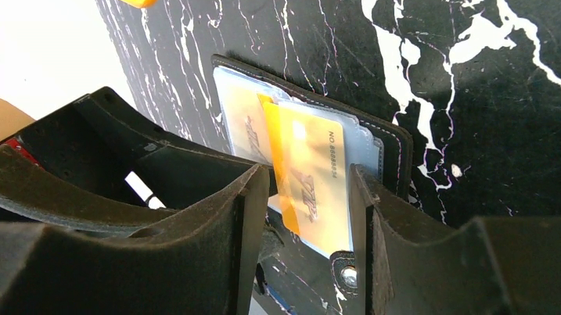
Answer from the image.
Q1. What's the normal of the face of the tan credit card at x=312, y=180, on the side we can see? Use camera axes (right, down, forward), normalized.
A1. x=-0.76, y=0.39, z=-0.51

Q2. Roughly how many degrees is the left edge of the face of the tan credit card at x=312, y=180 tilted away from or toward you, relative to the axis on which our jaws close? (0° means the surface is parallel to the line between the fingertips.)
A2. Away by 44°.

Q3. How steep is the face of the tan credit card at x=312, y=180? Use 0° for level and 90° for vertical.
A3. 6°.

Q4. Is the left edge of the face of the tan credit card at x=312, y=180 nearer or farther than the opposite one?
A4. Farther.

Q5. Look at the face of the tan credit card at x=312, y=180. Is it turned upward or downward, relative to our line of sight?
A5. Down.

